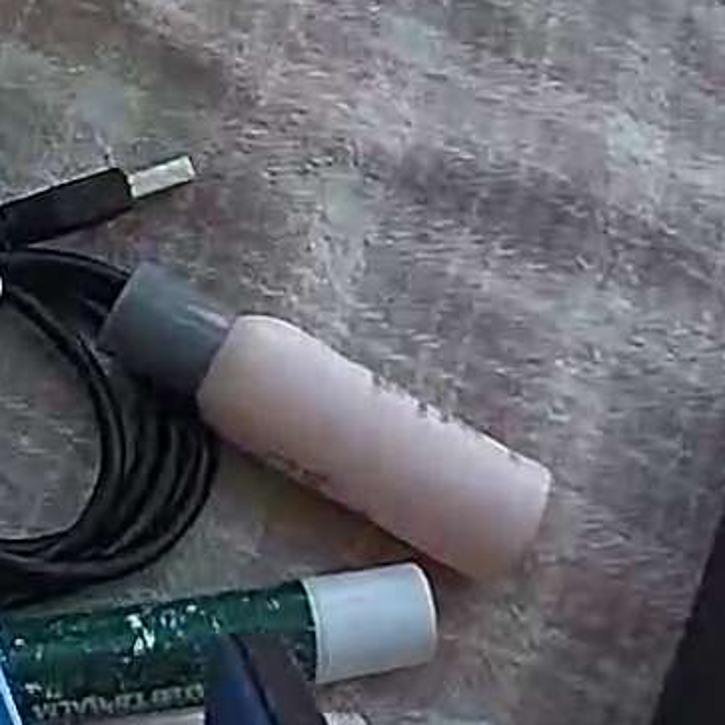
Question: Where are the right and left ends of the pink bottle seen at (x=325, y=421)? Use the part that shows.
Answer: (x=531, y=544) and (x=116, y=300)

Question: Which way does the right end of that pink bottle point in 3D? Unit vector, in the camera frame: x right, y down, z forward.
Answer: (0.87, 0.50, 0.04)

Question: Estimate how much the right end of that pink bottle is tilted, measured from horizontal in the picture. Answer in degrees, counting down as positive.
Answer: 30

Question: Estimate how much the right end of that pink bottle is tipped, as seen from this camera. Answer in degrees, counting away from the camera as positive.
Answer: 2

